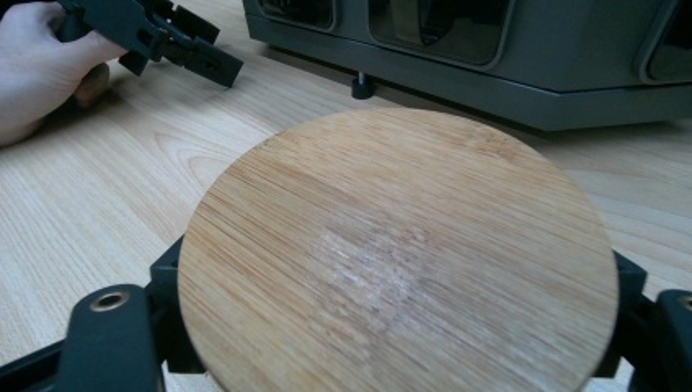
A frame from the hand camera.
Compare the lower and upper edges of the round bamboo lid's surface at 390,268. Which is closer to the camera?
Lower
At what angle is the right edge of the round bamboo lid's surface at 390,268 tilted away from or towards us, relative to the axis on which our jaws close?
Towards by 4°
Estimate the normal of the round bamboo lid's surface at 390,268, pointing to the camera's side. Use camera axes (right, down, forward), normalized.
(-0.06, -0.71, -0.70)
